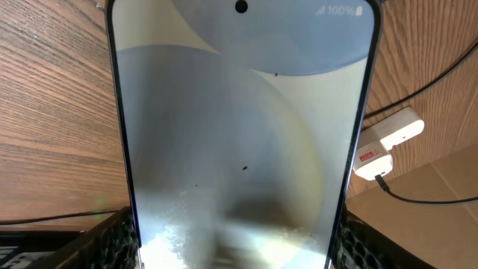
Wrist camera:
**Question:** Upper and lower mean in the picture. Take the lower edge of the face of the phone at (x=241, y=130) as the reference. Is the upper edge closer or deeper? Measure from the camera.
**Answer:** closer

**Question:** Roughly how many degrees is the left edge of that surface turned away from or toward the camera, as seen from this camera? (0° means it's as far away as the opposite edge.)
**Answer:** 3° away from the camera

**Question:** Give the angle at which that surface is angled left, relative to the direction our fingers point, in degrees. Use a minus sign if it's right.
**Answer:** 3

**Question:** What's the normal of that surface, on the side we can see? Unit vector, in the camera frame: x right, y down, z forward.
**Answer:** x=-0.06, y=0.34, z=-0.94

